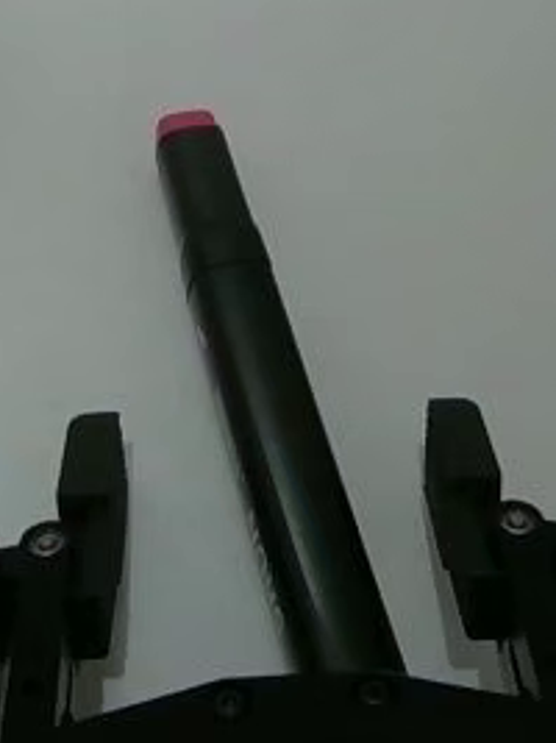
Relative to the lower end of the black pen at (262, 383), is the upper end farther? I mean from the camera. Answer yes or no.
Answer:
yes
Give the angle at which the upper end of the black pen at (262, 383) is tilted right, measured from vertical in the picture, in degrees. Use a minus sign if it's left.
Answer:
-17
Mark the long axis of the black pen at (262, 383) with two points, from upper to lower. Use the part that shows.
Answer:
(179, 111) and (355, 684)
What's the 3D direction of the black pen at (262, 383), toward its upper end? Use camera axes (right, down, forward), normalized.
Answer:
(-0.27, -0.84, 0.46)
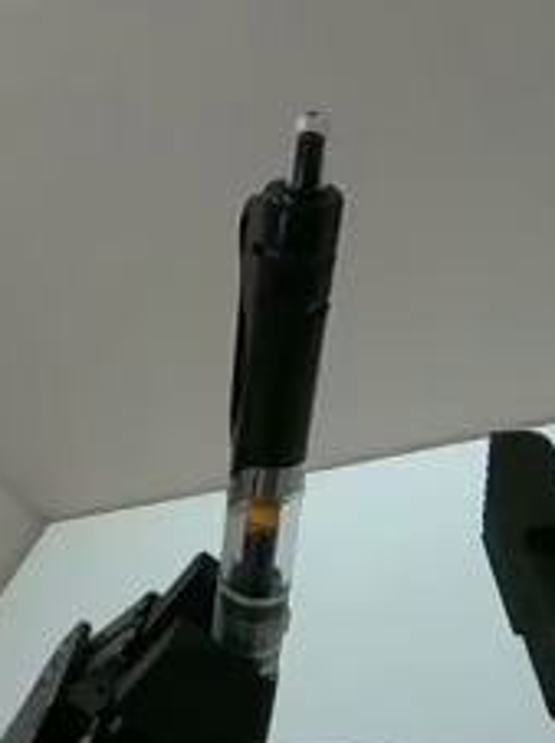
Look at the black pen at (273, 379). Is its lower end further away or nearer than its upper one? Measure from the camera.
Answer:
further away
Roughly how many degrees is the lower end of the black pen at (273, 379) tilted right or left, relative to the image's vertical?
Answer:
left by 7°
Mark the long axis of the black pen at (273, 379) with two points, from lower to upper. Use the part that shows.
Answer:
(240, 668) and (304, 112)
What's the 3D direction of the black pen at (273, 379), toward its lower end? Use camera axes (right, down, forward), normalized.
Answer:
(-0.11, 0.87, 0.47)
